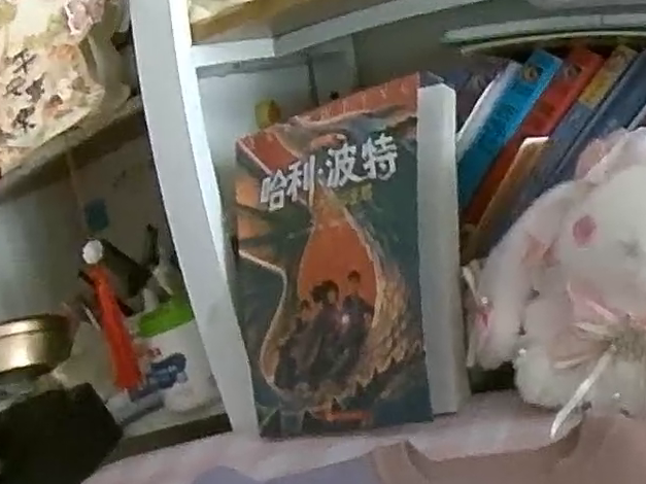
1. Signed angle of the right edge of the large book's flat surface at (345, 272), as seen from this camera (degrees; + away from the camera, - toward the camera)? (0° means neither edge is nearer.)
-41
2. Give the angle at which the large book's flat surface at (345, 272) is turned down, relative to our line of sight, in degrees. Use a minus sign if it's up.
3
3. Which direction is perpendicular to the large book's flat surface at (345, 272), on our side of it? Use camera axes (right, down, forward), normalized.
(-0.67, 0.01, -0.74)
